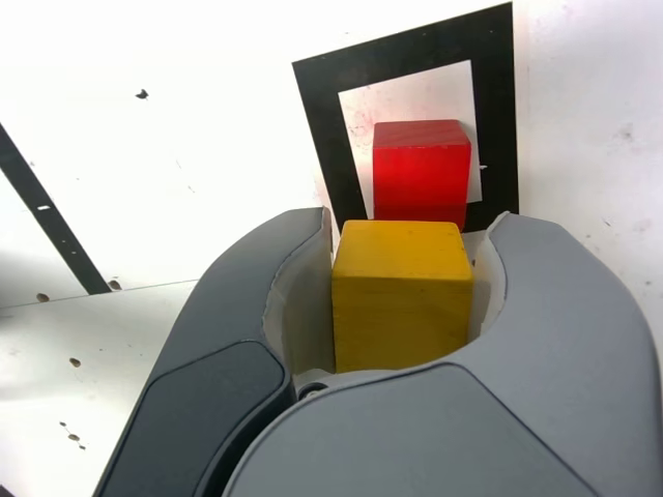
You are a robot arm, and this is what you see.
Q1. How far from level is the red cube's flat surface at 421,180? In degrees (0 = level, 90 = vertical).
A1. 1°

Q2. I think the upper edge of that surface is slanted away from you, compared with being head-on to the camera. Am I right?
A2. no

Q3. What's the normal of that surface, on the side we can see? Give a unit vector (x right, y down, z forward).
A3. (-0.13, 0.51, -0.85)

